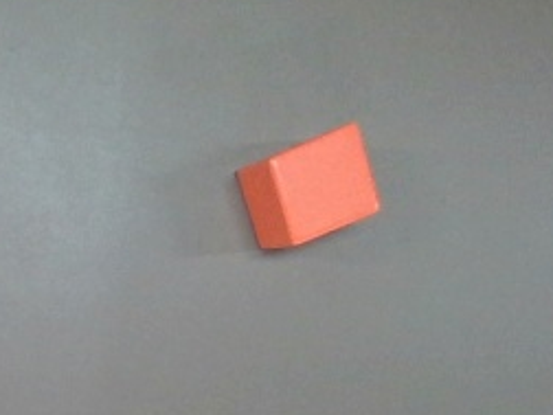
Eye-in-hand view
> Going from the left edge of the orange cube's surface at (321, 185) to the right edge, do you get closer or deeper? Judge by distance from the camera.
Deeper.
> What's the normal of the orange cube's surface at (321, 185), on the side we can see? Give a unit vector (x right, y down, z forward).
x=0.37, y=-0.04, z=-0.93
